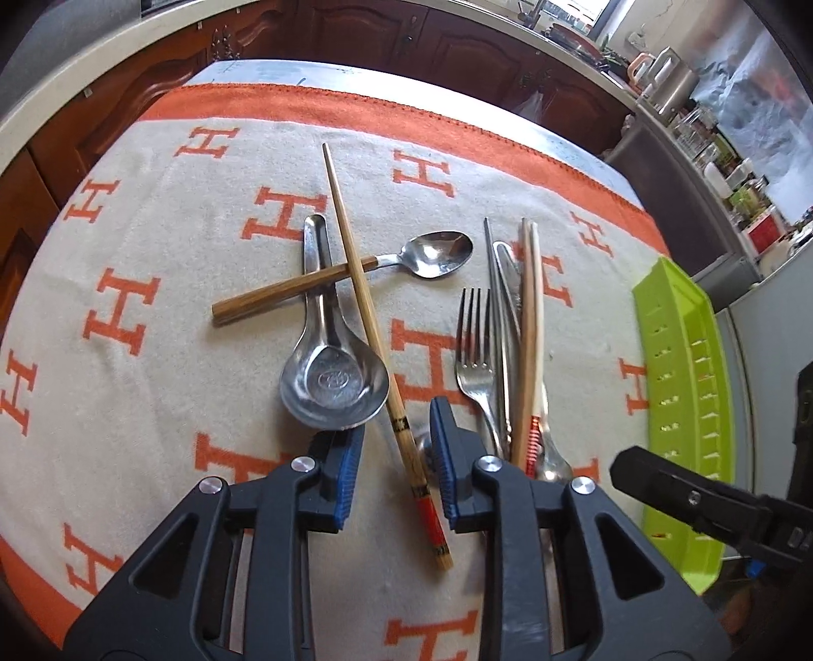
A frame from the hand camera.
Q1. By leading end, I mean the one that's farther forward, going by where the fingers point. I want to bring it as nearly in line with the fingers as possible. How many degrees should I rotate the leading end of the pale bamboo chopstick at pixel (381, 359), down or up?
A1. Turn it down by 53°.

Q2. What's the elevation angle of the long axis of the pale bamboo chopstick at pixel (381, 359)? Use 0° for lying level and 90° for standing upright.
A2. 0°.

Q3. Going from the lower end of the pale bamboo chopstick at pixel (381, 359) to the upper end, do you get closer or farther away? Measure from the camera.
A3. Farther away.

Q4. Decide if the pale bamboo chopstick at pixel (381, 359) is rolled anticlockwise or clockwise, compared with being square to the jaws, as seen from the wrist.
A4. Anticlockwise.

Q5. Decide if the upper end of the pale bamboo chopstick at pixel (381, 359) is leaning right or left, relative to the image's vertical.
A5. Left.

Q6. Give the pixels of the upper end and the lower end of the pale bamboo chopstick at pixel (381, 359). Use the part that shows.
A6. (324, 143) and (447, 569)

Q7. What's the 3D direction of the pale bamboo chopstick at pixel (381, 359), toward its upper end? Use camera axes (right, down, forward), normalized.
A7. [-0.29, -0.91, 0.31]

